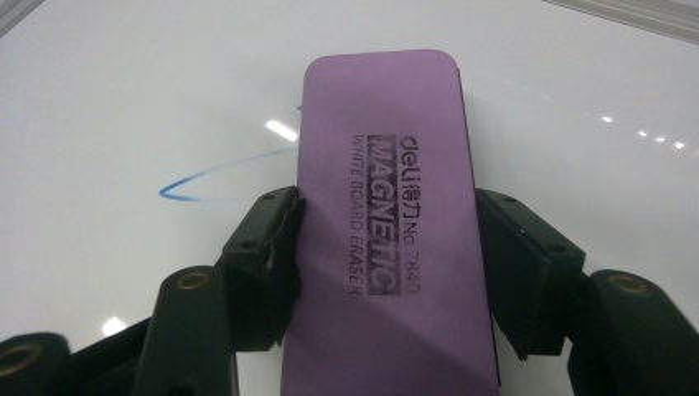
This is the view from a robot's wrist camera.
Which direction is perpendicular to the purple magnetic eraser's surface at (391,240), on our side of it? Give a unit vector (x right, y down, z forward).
[-0.09, -0.29, -0.95]
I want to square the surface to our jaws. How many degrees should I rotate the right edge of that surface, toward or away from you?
Turn it away from me by 5°.
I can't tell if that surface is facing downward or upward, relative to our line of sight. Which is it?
Up.
